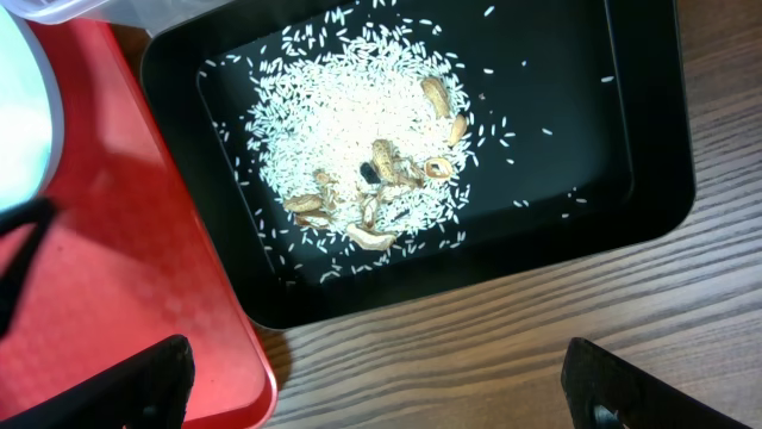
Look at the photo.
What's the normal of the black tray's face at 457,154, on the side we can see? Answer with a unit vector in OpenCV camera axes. [-0.09, 0.28, -0.96]
